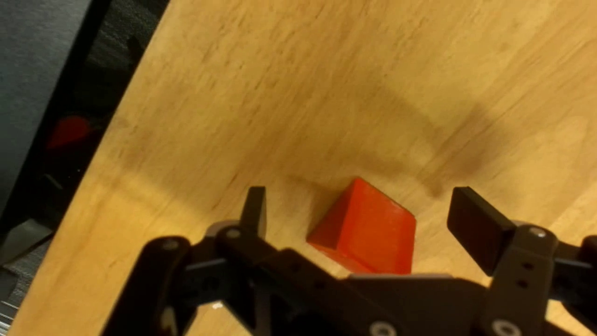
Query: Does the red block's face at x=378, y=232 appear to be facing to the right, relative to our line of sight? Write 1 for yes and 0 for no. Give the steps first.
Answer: Normal (right, down, forward): (0.48, -0.52, -0.71)
Result: 1
